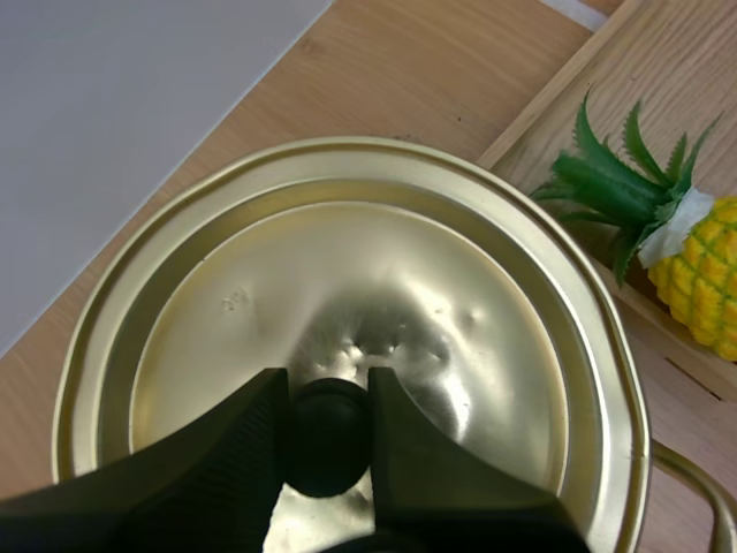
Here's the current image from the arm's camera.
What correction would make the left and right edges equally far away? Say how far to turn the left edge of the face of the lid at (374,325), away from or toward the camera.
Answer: Turn it toward the camera by 5°.
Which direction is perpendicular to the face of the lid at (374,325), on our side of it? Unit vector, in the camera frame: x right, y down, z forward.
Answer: [-0.10, -0.06, -0.99]
